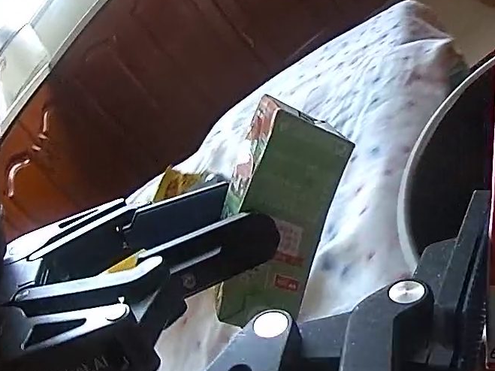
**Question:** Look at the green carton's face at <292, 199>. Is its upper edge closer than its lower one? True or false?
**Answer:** true

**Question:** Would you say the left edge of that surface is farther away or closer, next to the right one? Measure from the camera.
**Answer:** closer

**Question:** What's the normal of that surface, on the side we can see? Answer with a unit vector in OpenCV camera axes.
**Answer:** x=0.15, y=0.47, z=-0.87

